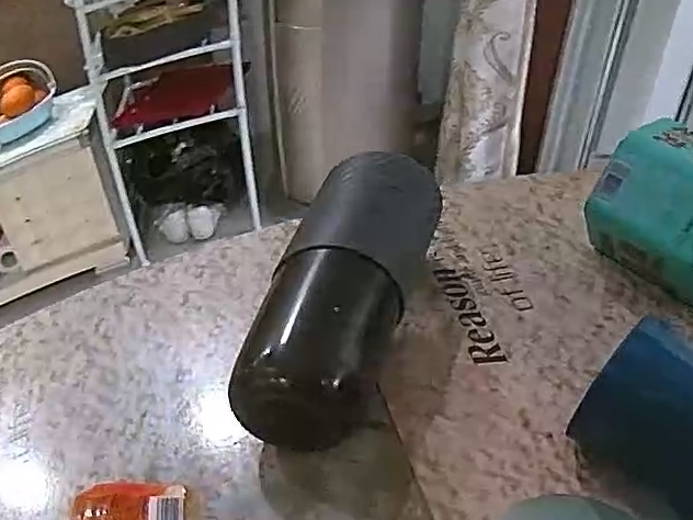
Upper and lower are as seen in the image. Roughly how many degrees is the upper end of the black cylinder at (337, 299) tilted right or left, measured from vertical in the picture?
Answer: right by 25°
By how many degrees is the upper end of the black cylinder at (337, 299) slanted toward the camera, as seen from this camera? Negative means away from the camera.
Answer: -37
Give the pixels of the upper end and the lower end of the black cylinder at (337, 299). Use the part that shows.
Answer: (409, 159) and (276, 446)
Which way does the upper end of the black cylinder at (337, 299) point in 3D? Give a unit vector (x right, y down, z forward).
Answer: (0.33, -0.71, 0.62)
